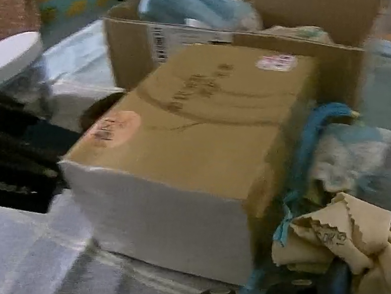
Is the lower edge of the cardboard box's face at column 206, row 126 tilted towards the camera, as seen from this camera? Yes.
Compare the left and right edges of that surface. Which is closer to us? Right.
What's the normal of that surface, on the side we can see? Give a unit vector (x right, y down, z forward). (-0.14, -0.78, -0.60)
